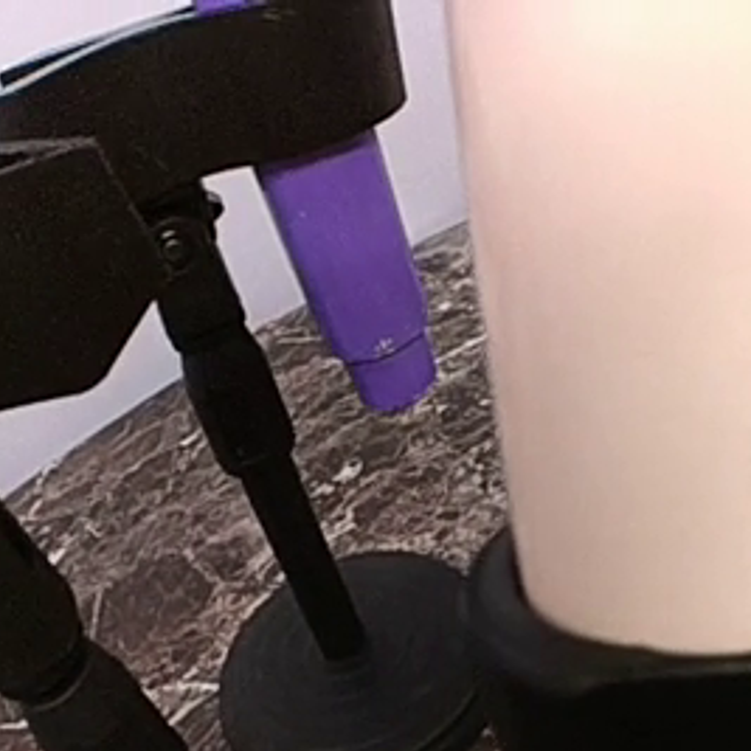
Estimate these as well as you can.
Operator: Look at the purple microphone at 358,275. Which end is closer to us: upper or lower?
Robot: upper
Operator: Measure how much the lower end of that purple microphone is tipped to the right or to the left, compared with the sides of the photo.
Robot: right by 21 degrees
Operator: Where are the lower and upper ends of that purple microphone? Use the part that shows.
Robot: 408,404 and 310,146
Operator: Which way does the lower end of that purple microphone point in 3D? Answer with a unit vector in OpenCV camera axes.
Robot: [0.33, 0.77, 0.54]
